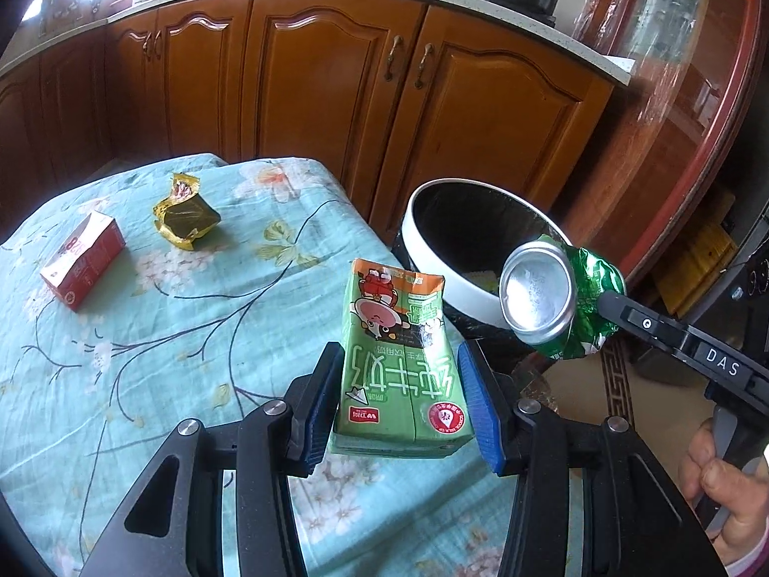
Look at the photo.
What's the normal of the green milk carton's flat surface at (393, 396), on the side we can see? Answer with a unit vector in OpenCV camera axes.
x=0.21, y=-0.68, z=-0.70

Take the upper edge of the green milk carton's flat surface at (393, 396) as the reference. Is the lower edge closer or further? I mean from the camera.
closer

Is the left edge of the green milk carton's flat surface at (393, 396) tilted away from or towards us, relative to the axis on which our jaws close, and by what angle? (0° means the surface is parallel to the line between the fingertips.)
13° towards

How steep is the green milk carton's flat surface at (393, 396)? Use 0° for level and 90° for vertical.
4°

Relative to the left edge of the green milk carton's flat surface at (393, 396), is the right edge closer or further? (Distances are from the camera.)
further

